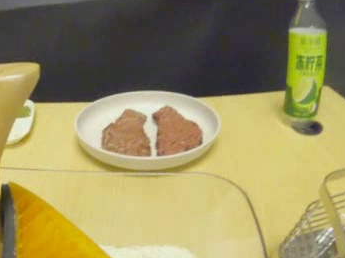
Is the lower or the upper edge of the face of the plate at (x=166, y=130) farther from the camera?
upper
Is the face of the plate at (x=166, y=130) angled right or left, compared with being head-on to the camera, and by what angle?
right by 2°
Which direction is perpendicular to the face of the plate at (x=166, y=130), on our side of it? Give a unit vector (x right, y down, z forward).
[0.03, -0.85, -0.52]
